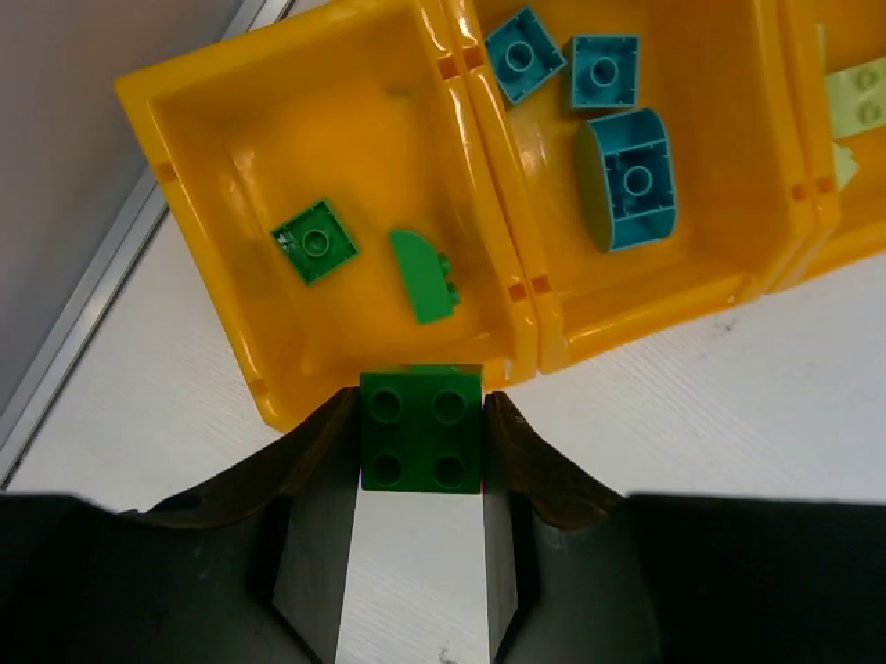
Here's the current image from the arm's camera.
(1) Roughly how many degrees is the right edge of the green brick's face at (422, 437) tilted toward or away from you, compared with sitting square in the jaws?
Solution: Toward by 4 degrees
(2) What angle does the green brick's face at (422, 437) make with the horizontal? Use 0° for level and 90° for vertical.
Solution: 13 degrees
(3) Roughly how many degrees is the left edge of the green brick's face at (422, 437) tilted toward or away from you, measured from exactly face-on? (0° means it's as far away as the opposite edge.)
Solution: Away by 6 degrees
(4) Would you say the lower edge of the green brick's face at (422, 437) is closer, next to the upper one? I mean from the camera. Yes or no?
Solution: No
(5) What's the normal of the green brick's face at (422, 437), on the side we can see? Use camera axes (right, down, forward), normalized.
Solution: [-0.06, 0.07, -1.00]
